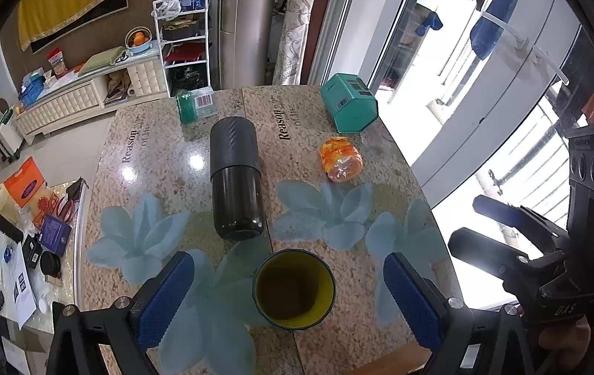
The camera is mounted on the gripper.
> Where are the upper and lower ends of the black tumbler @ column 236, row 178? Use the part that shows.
column 234, row 116 and column 241, row 241
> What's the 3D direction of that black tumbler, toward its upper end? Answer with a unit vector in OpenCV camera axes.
[-0.15, -0.92, 0.35]
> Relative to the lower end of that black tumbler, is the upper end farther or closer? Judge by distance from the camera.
farther
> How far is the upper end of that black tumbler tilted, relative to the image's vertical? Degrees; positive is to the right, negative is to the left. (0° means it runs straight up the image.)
-3
